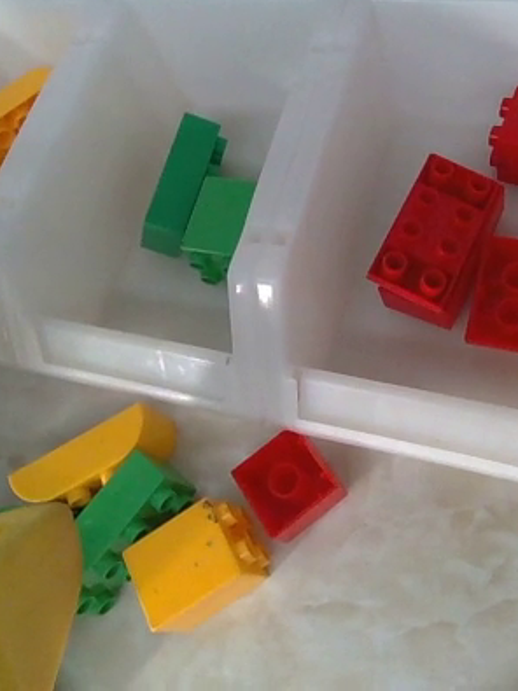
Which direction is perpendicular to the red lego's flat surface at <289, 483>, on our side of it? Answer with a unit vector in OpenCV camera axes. (-0.36, -0.26, -0.89)
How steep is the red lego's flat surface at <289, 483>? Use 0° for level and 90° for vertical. 5 deg
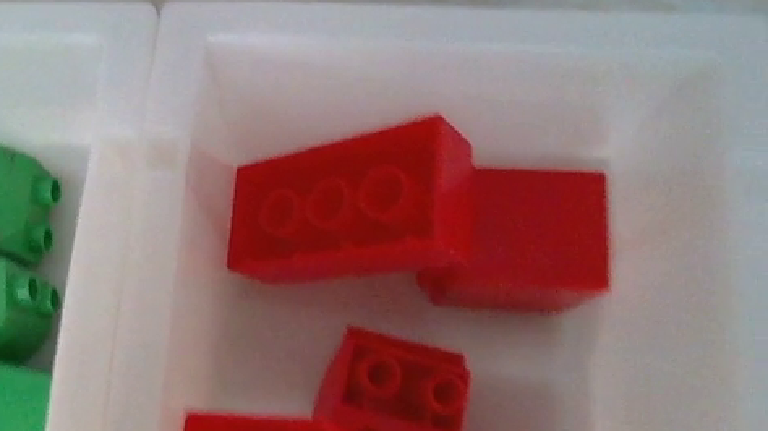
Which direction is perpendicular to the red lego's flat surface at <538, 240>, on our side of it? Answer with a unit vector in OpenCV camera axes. (0.12, -0.35, -0.93)
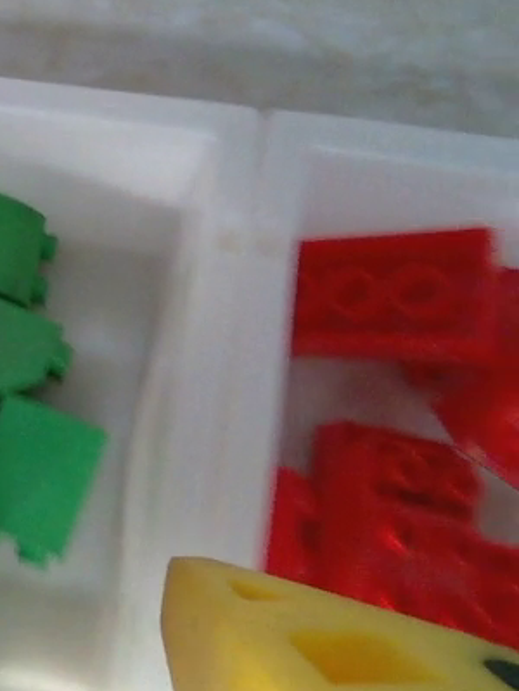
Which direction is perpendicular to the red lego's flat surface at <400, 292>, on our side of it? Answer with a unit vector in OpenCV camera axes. (-0.34, -0.22, -0.91)
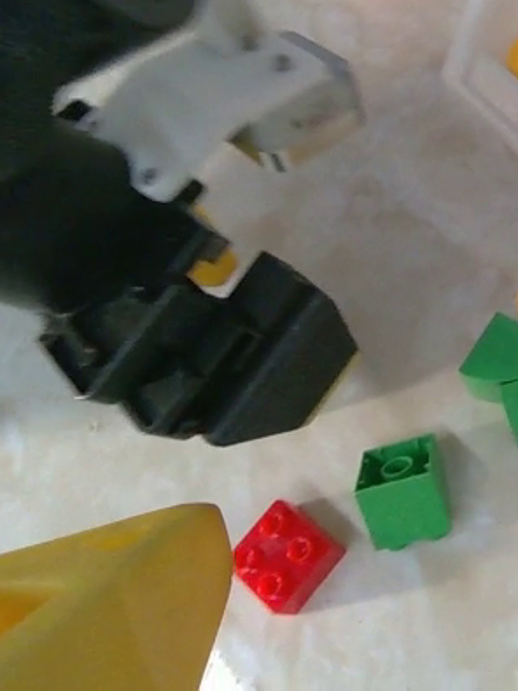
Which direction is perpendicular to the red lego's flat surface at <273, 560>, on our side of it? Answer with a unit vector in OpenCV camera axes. (-0.39, -0.31, -0.87)
